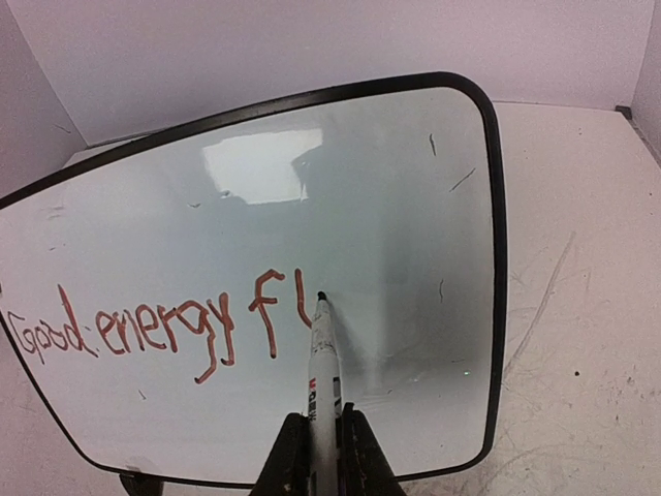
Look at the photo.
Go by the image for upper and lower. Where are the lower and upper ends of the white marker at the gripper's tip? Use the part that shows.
(324, 495) and (323, 292)
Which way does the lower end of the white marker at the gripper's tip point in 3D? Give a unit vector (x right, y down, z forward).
(0.02, 0.31, -0.95)
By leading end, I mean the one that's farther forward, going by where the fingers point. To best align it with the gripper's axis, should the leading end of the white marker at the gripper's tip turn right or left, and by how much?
0 deg
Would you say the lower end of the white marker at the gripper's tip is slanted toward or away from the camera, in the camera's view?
toward the camera
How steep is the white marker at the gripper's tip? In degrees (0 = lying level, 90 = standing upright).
32 deg
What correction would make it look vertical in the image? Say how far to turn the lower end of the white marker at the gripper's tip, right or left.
0 deg
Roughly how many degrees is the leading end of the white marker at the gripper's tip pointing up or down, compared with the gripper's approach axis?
down by 8 deg
